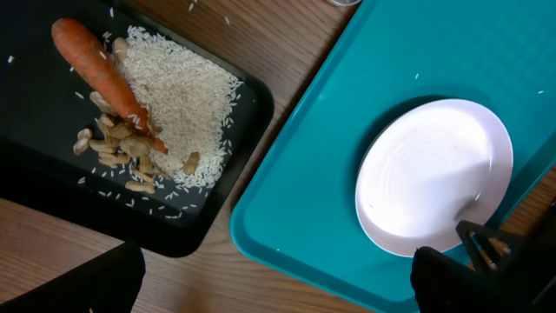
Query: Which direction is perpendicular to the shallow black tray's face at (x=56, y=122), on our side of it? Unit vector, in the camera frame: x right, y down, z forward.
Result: x=0.13, y=0.31, z=-0.94
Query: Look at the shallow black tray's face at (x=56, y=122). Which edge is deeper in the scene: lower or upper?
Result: The lower edge.
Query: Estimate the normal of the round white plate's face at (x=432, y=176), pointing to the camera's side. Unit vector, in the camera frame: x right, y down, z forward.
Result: x=0.15, y=0.31, z=-0.94
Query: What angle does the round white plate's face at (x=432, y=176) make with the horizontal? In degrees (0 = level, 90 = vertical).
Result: 1°.
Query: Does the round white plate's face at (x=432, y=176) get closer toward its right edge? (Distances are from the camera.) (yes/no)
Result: No.
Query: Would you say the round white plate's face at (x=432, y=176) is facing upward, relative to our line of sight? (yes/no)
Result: No.
